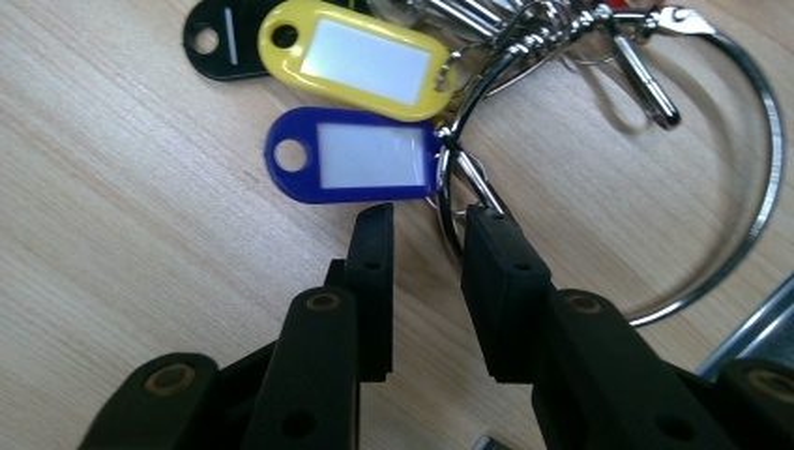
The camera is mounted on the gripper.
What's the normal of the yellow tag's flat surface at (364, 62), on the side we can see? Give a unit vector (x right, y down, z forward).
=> (0.06, 0.19, -0.98)
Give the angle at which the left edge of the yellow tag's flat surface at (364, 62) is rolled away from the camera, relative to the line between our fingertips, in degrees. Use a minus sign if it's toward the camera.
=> -3
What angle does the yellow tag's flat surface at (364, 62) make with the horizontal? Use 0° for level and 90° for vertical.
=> 2 degrees
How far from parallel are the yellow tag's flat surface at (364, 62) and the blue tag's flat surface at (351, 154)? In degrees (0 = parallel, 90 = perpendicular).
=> 6 degrees
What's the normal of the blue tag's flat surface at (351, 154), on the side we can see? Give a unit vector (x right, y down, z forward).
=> (0.12, 0.10, -0.99)
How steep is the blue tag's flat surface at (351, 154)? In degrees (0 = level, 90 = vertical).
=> 7 degrees
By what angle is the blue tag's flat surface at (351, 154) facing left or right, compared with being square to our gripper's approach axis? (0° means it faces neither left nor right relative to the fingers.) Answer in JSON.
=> {"direction": "right", "degrees": 6}
